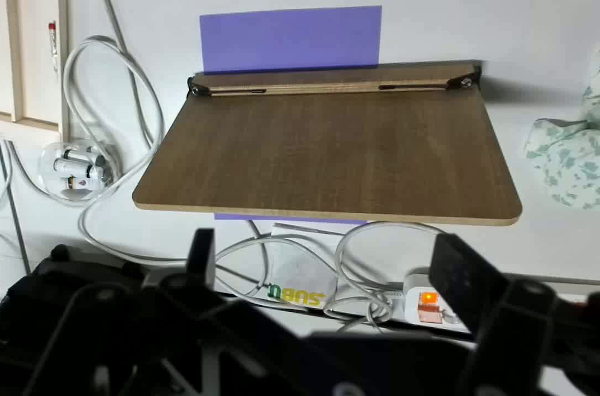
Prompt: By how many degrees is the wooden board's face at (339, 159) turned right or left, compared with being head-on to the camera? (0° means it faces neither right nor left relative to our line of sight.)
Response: 0°.

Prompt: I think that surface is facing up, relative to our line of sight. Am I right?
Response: Yes.

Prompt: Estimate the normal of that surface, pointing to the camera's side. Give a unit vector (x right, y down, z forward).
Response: [-0.06, -0.72, -0.69]

